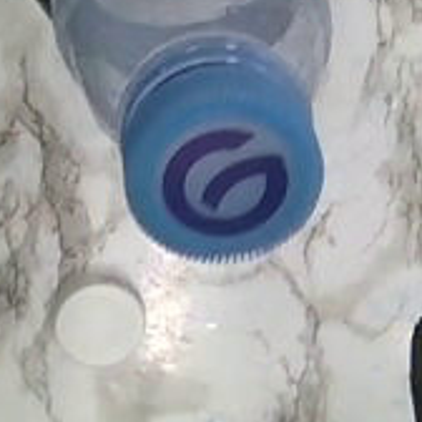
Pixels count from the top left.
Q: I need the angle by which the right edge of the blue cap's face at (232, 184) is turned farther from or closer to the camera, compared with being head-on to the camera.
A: 8° farther from the camera
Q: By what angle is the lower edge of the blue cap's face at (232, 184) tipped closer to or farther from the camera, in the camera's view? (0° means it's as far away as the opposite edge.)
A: 32° farther from the camera
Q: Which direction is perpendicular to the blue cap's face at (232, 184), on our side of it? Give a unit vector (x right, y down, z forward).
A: x=0.09, y=0.54, z=-0.83
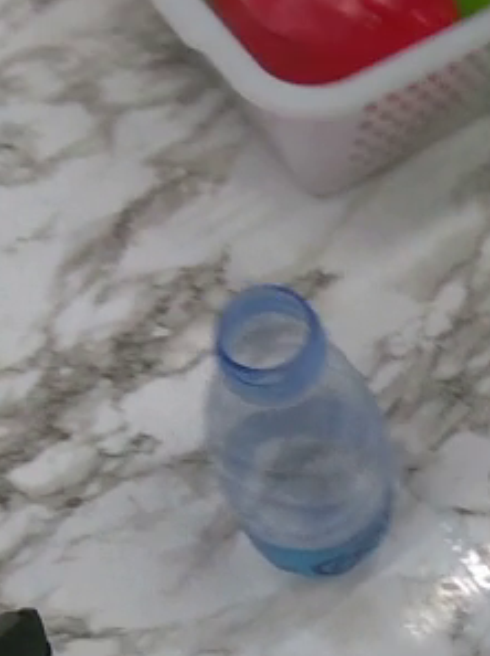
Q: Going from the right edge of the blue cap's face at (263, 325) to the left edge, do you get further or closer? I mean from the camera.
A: Further
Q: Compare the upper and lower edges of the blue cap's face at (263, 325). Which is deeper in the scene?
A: The upper edge
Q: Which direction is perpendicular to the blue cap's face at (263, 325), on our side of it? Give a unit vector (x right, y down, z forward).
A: x=-0.15, y=-0.50, z=-0.85
